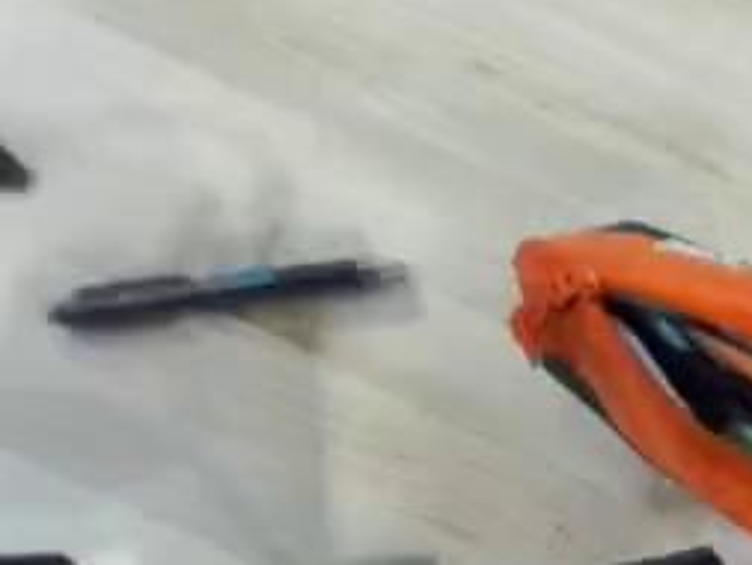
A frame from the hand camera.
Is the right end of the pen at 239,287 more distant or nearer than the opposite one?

Nearer

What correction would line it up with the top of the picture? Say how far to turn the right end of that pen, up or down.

Turn it down by 7 deg

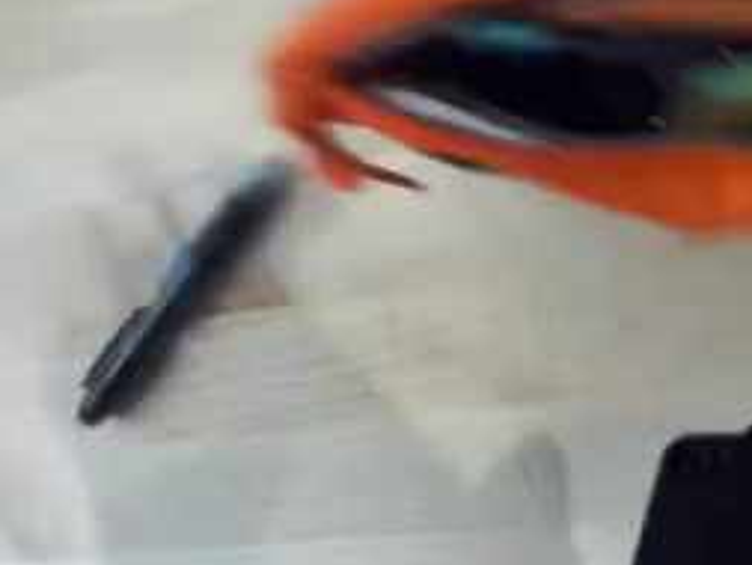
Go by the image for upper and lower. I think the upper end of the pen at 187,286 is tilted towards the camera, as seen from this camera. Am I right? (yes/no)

Yes

